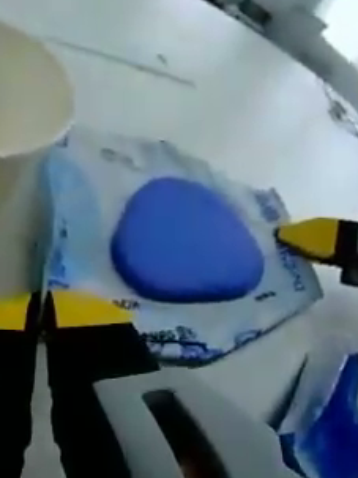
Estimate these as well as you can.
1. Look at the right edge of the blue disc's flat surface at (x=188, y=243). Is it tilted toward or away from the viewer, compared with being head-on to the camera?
away from the viewer
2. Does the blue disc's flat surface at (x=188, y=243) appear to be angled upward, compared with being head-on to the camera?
yes
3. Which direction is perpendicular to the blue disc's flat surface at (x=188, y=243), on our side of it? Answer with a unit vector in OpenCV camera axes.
x=0.62, y=-0.42, z=-0.66
